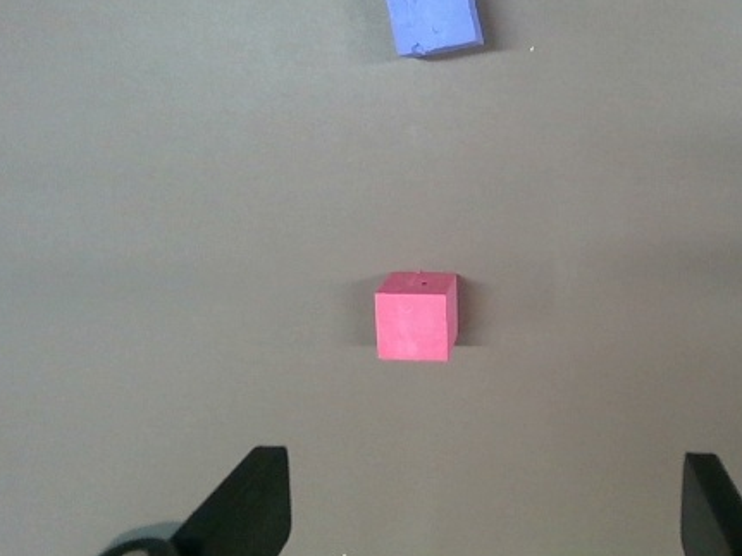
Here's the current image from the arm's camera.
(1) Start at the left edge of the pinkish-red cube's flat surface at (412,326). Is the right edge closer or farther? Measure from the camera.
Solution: closer
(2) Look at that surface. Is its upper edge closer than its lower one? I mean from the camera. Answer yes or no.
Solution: yes
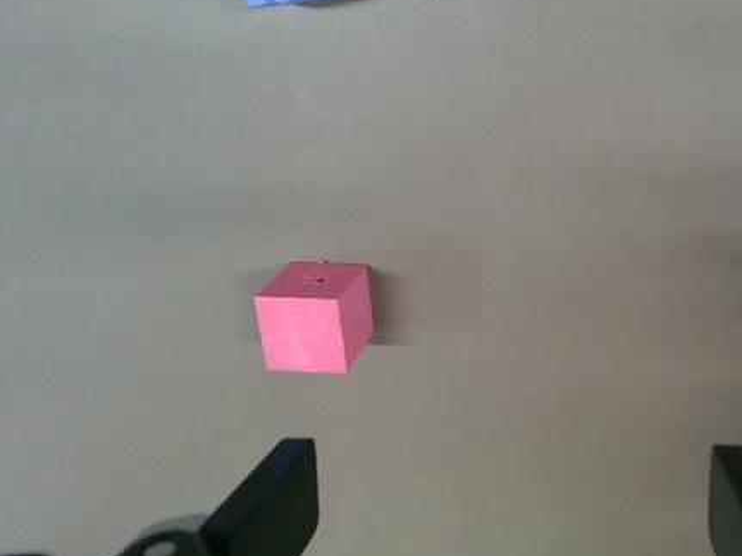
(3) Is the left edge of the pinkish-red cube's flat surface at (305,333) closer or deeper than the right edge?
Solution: deeper
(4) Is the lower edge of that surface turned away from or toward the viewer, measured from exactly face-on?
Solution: away from the viewer
